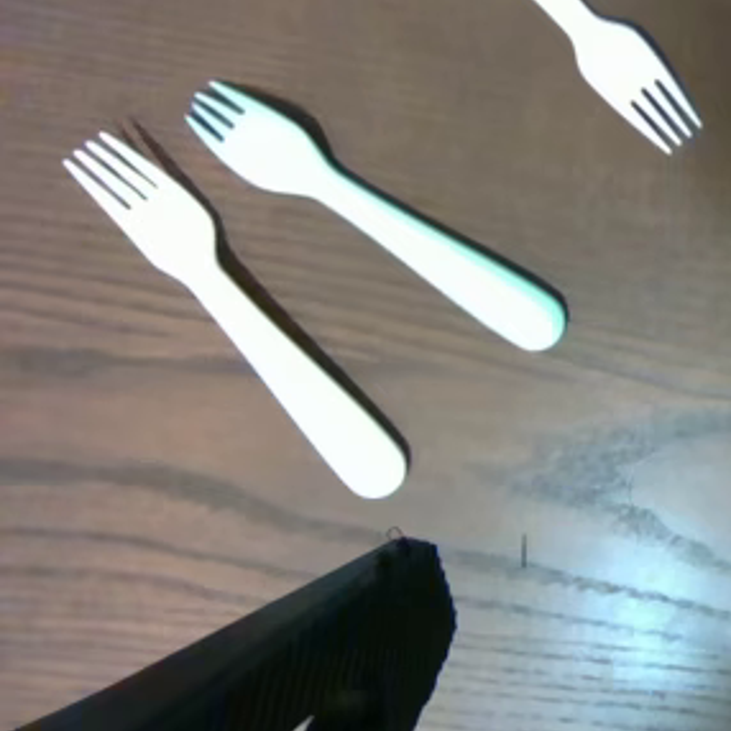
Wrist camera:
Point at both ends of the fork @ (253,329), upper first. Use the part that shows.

(88,139) and (392,492)

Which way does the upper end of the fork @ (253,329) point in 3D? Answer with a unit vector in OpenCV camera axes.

[-0.59, -0.78, 0.21]

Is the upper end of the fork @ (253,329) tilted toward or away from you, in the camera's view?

away

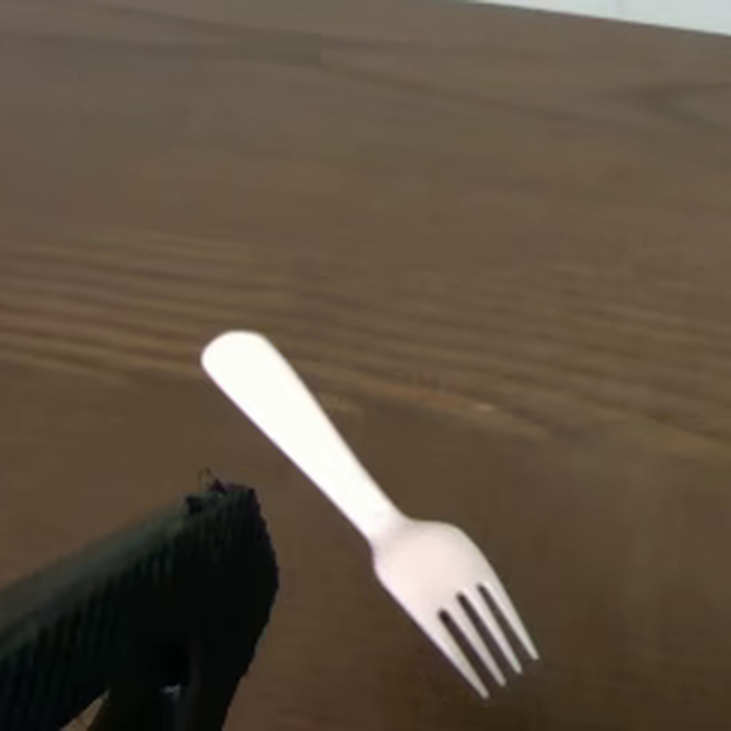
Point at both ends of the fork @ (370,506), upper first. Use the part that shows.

(222,336) and (520,676)

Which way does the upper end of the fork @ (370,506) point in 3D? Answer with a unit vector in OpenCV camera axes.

[-0.51, -0.53, 0.67]

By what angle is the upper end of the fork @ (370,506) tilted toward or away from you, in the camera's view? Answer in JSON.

{"direction": "away", "degrees": 38}

